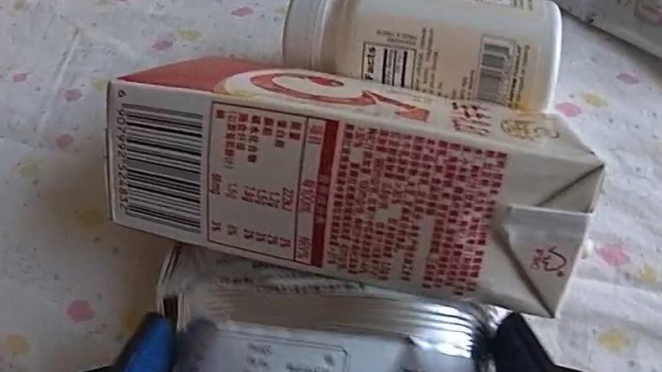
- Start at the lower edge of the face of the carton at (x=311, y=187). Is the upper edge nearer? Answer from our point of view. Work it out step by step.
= Normal (right, down, forward): x=-0.28, y=0.22, z=-0.94
Result: yes
